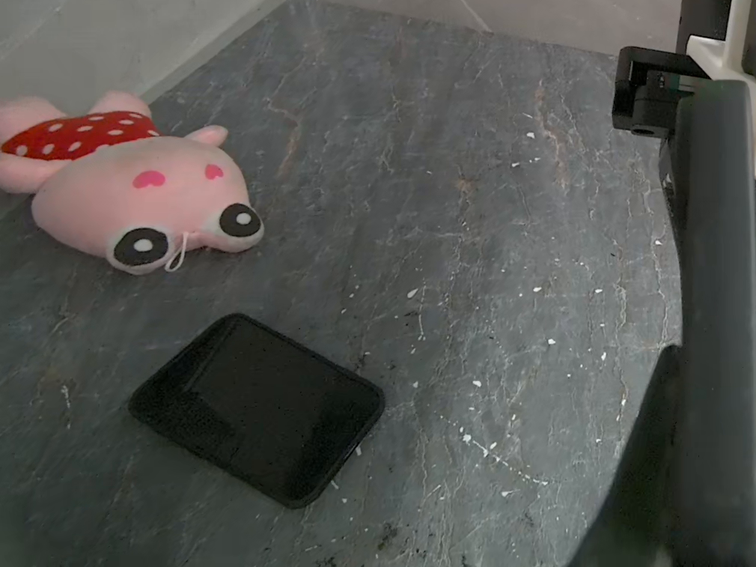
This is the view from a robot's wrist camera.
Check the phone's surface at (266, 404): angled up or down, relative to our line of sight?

Up

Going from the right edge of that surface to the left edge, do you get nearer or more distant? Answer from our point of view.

More distant

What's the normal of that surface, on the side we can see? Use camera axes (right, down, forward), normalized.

(-0.22, -0.51, -0.83)

